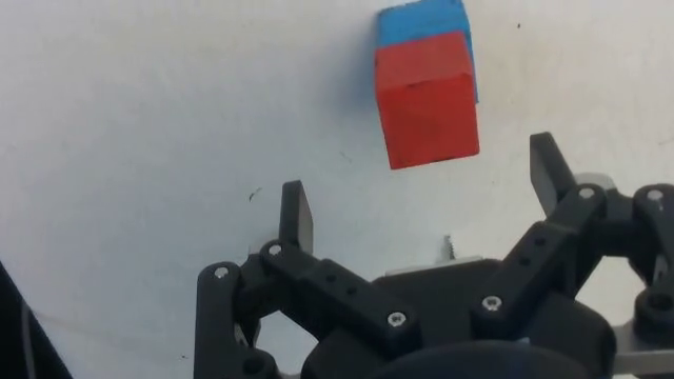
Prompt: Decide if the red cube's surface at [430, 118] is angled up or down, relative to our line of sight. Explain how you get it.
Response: Normal (right, down, forward): x=-0.06, y=0.58, z=-0.81
Result: Down.

